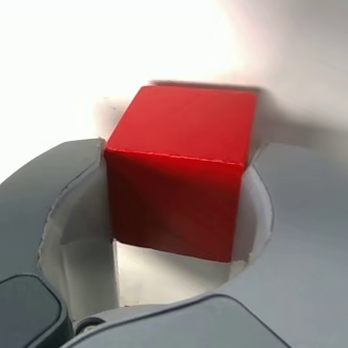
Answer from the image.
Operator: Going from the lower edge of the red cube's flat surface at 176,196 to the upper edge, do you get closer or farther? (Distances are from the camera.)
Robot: closer
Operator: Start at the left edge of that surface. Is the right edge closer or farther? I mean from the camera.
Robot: closer
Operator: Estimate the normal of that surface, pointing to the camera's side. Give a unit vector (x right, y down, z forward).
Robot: [-0.22, 0.53, -0.82]
